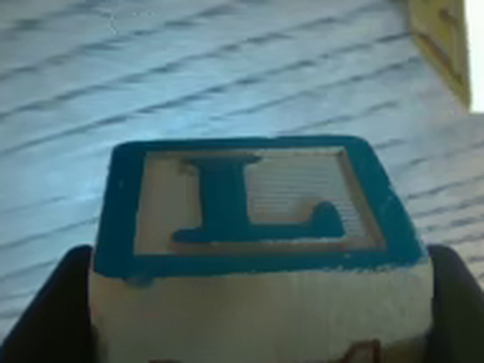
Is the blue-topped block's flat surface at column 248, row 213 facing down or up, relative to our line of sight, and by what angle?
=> up by 62 deg
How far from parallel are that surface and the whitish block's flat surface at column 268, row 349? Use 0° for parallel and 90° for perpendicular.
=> 87 deg
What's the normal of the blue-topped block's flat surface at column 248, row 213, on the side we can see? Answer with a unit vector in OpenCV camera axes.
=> x=-0.03, y=-0.90, z=-0.44
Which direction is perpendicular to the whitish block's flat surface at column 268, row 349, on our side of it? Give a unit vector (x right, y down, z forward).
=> x=0.07, y=0.38, z=-0.92
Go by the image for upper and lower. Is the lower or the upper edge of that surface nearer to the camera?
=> the upper edge
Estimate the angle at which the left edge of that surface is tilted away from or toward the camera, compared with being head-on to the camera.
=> toward the camera by 7 deg
